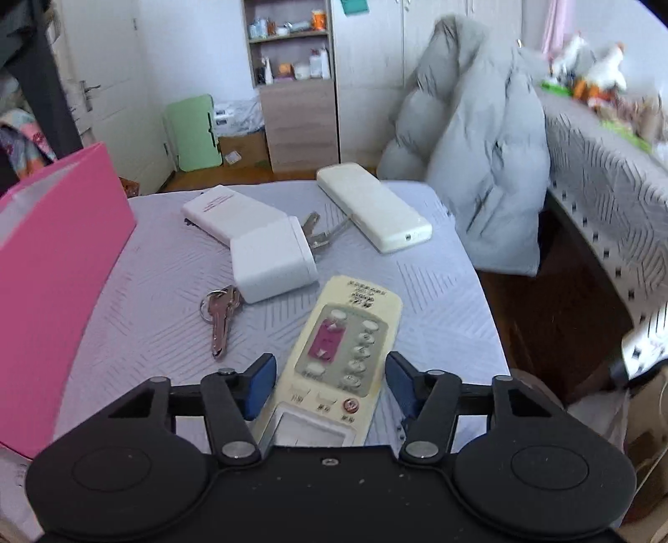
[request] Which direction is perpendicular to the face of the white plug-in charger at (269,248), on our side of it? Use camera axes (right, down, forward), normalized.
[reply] x=-0.08, y=-0.62, z=-0.78
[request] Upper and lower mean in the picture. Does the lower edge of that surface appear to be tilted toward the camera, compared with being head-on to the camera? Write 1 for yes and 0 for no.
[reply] 1
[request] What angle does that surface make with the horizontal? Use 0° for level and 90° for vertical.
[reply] 8 deg
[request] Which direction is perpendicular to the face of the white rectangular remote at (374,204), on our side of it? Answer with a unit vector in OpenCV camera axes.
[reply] x=-0.05, y=-0.71, z=-0.70
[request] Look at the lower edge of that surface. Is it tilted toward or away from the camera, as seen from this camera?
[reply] toward
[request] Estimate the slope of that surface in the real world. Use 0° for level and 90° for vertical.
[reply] 1 deg
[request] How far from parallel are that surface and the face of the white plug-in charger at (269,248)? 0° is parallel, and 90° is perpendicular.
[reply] 7 deg
